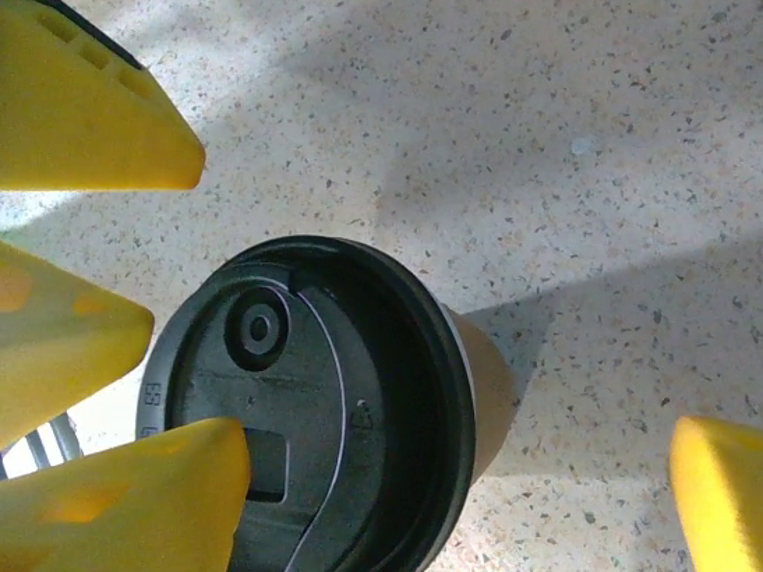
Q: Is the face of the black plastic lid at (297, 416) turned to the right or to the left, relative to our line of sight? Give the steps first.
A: Normal (right, down, forward): (-0.49, -0.12, -0.86)
Result: left
